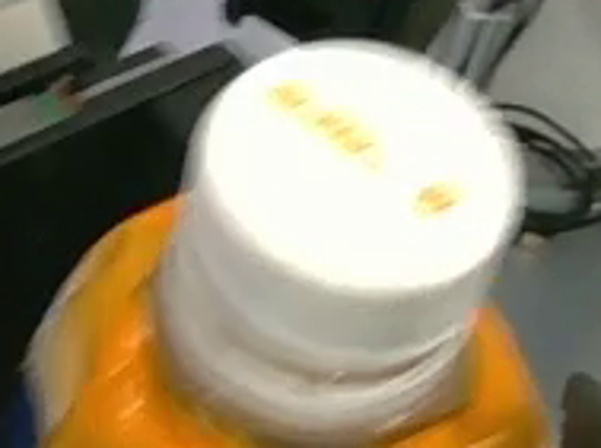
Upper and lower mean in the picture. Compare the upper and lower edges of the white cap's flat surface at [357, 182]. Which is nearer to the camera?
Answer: Lower
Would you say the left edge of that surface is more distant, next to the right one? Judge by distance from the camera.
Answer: No
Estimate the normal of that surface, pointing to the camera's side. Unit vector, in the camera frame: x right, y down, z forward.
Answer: (0.20, -0.55, -0.81)
